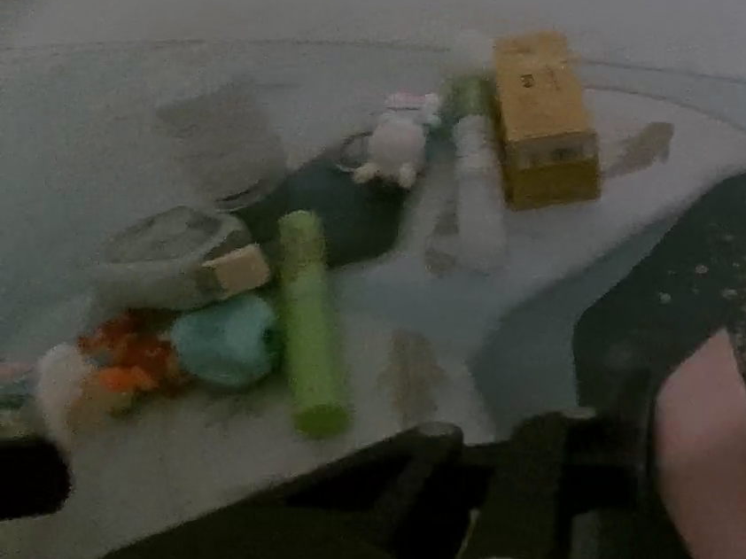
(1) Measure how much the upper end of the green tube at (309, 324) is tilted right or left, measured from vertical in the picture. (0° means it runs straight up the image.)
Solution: 7 degrees left
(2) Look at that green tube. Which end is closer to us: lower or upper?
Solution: Lower
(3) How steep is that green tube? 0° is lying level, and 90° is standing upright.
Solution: 0 degrees
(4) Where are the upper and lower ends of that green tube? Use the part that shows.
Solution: (299, 211) and (326, 436)
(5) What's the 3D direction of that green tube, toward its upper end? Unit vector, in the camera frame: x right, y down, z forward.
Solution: [-0.14, -0.71, 0.69]
